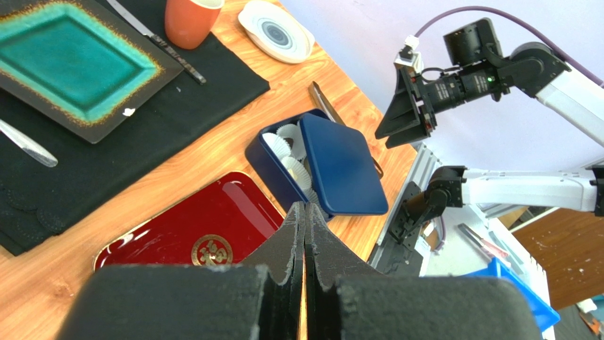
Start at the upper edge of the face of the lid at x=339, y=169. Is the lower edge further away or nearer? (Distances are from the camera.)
Nearer
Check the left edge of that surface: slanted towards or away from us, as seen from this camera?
Towards
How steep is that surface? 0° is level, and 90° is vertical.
6°
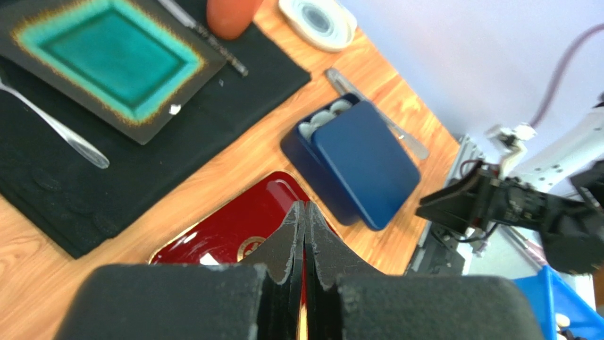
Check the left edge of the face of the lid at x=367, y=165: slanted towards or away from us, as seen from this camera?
Towards
